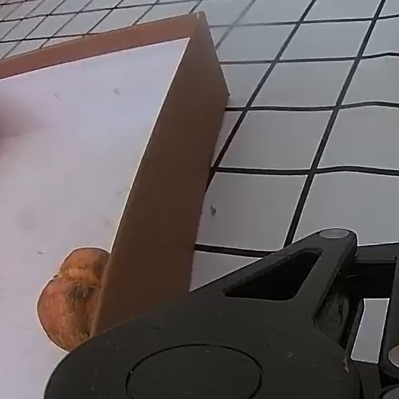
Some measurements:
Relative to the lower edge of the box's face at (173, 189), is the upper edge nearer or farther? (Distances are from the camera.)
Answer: Farther
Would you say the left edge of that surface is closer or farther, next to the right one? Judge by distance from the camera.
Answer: Closer
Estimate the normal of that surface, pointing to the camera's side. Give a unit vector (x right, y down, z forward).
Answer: x=0.92, y=-0.10, z=-0.37
